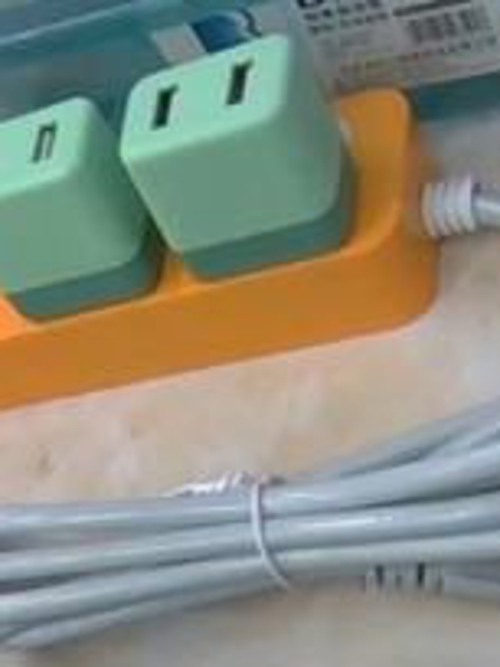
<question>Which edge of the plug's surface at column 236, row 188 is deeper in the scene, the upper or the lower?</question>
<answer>The lower edge.</answer>
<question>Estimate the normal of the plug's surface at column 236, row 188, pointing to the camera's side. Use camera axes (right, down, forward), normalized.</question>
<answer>(-0.08, 0.77, -0.64)</answer>
